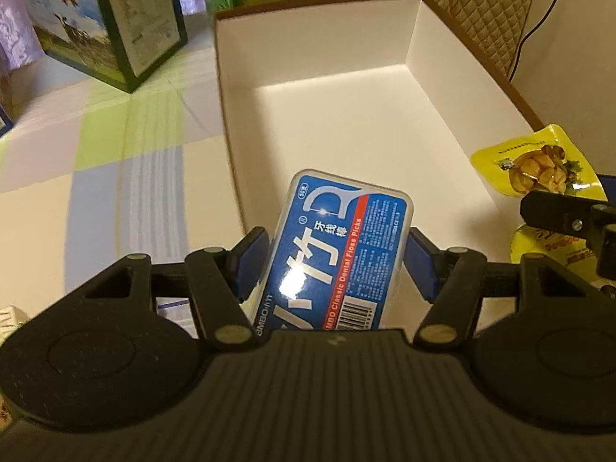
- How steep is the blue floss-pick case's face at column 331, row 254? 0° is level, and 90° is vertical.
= 12 degrees.
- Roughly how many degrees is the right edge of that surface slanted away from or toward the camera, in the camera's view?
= Toward the camera by 3 degrees.
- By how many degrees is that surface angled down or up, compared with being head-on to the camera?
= Up by 9 degrees.
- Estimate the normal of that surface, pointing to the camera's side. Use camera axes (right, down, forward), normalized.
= x=-0.11, y=-0.22, z=-0.97
